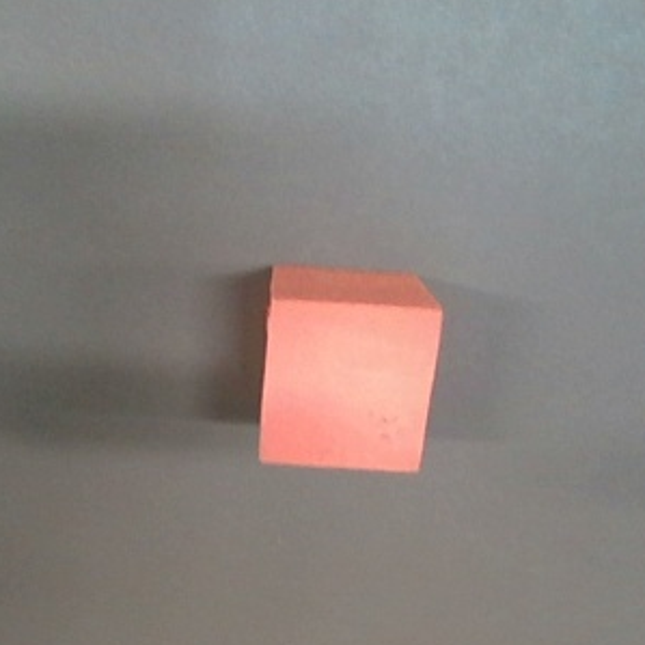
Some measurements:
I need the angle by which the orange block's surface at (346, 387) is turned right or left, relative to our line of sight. 3° right.
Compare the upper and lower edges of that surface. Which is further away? Lower.
